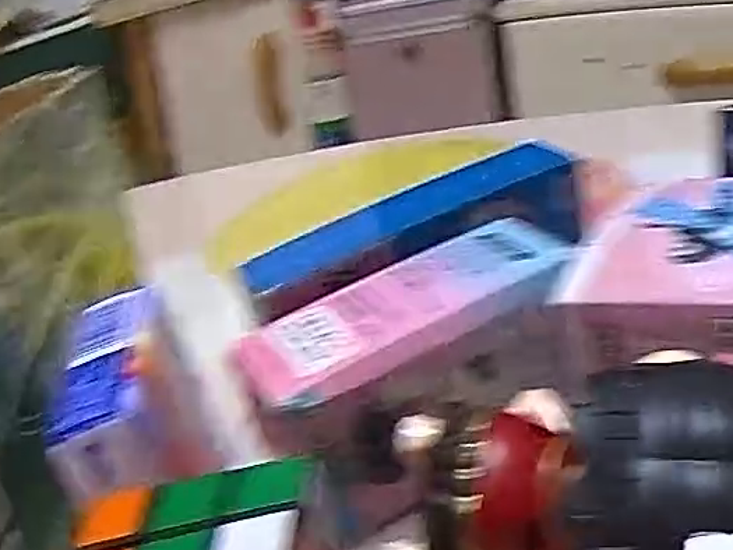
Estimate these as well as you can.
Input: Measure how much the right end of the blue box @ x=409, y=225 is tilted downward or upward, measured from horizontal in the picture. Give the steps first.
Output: Ends: right x=576, y=163; left x=247, y=296
Result: 22° up
